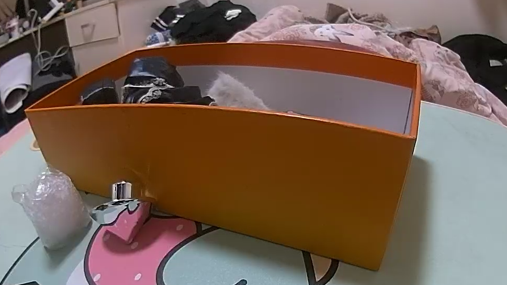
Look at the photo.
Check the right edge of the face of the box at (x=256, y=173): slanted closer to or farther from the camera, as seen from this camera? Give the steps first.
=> Normal (right, down, forward): x=-0.42, y=0.45, z=-0.79
Result: Closer to the camera.
